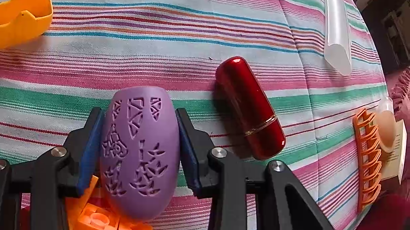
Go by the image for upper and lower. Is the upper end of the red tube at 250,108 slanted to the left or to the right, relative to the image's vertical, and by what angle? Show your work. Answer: Ends: upper 225,60; lower 271,158
Result: 25° to the left
